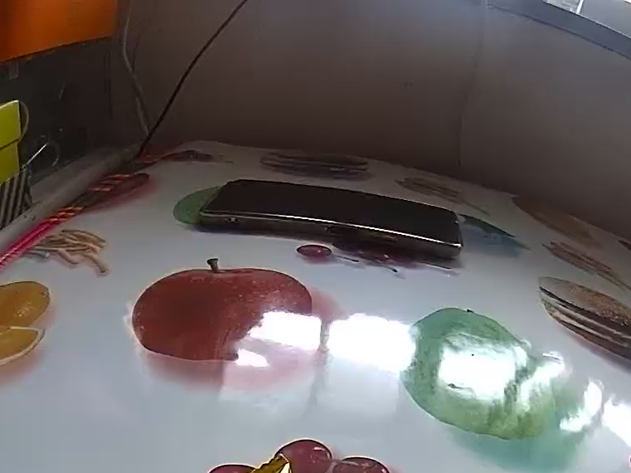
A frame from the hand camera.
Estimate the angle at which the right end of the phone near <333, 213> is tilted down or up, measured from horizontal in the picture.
Down by 8°
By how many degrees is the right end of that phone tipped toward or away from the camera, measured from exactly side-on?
Toward by 6°
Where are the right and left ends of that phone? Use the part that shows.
<463, 239> and <201, 201>
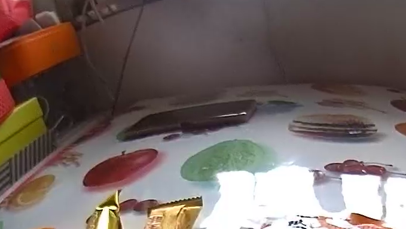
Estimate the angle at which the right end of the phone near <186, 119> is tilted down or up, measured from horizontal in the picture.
Up by 9°
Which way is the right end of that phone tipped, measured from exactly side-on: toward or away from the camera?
Toward
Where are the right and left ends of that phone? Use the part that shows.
<257, 110> and <116, 132>
